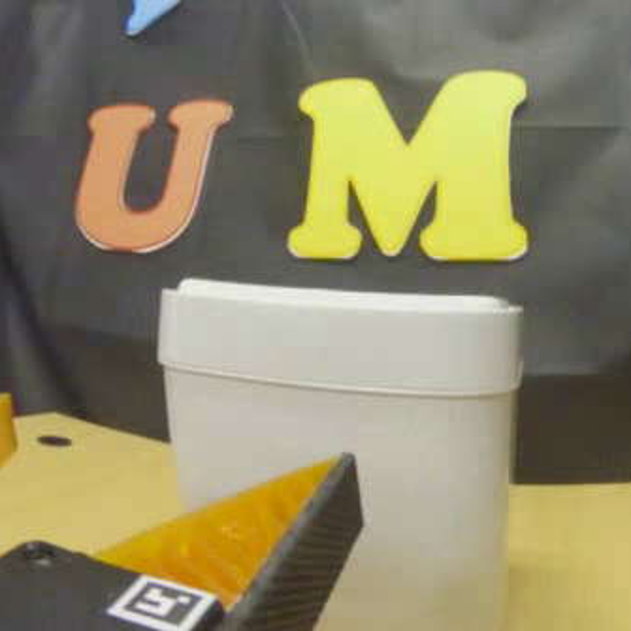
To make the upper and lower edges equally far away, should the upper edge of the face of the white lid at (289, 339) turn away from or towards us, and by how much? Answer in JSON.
{"turn": "away", "degrees": 5}

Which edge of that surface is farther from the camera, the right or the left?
left

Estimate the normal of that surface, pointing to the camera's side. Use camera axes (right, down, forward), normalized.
(-0.27, 0.03, -0.96)

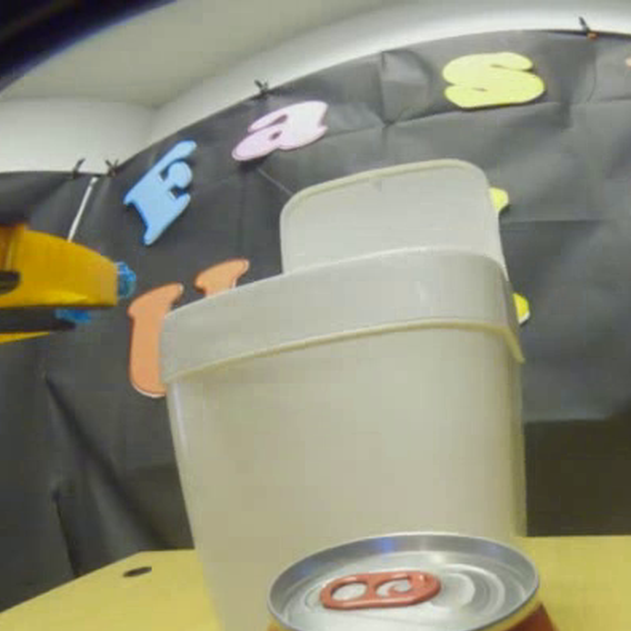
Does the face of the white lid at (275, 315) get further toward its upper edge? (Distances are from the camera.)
yep

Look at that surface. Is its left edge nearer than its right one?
nope

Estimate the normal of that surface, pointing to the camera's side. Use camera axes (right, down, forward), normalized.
(-0.41, -0.22, -0.89)

